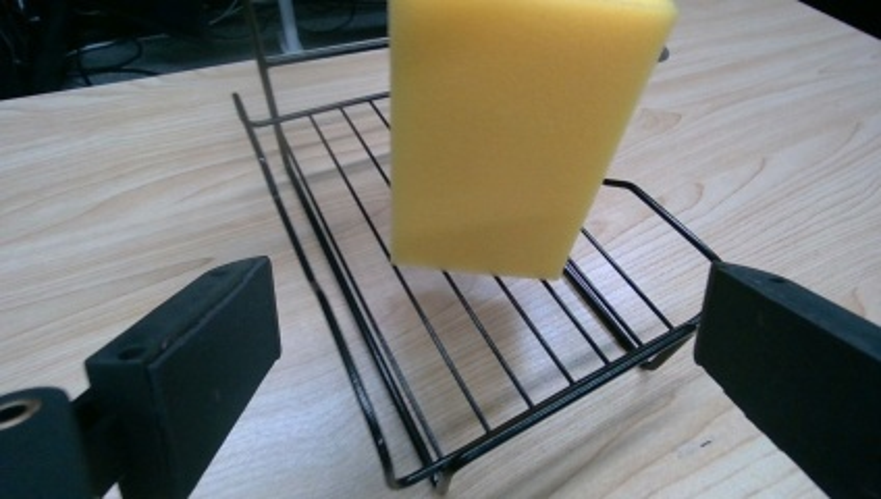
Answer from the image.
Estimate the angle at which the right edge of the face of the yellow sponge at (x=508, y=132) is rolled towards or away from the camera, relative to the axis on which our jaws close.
towards by 3 degrees
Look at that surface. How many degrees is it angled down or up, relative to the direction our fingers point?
down by 31 degrees
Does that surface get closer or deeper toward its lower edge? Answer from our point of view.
deeper
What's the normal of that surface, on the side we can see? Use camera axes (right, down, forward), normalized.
(-0.05, 0.75, -0.66)
